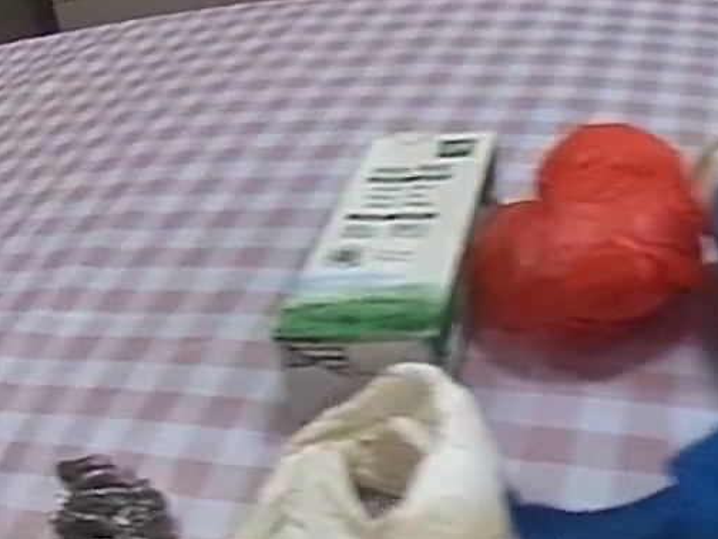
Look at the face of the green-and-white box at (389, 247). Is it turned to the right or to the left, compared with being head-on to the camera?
Left.
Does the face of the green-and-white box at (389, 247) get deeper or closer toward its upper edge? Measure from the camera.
Deeper.
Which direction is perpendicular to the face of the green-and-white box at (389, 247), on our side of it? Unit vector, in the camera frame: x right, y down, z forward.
x=-0.19, y=-0.81, z=-0.55
